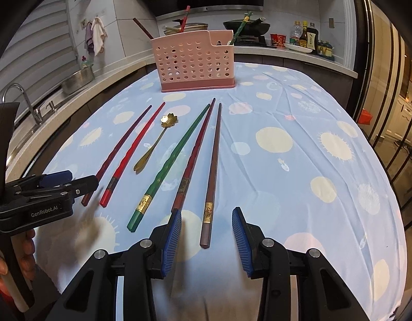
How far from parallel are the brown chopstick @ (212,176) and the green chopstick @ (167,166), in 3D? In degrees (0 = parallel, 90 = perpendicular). 12 degrees
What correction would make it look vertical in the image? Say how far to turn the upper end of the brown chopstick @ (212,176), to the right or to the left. Turn it left by 6 degrees
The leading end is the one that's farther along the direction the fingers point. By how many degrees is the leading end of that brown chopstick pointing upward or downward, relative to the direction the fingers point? Up by 35 degrees
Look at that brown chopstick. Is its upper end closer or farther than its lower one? Farther
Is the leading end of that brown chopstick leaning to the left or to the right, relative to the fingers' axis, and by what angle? Right by 8 degrees
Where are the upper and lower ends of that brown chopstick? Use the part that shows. (220,103) and (204,248)
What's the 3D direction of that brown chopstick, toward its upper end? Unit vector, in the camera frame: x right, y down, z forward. [0.11, -0.70, 0.70]
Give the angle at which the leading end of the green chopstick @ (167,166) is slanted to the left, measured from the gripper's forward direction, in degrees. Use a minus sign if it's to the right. -22
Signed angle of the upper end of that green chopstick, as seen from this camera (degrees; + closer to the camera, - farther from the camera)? -43
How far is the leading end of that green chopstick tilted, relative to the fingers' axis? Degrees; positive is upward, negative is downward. 35
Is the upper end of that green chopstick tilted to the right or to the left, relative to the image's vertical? Right
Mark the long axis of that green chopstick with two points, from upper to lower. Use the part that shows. (210,104) and (129,230)
